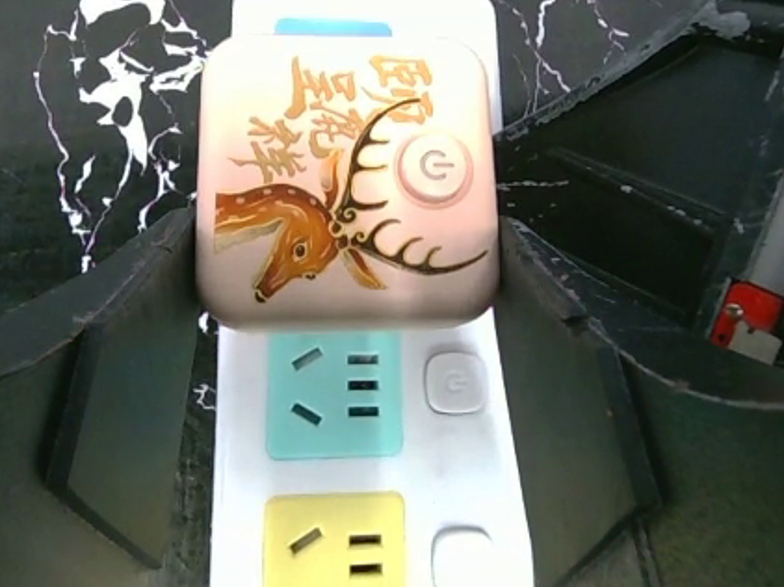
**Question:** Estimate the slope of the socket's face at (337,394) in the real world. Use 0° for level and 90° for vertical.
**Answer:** 6 degrees

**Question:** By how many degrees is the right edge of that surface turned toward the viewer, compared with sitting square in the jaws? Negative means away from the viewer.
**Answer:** -8

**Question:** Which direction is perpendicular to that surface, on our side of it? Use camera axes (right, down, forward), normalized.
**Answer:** (0.18, -0.01, -0.98)

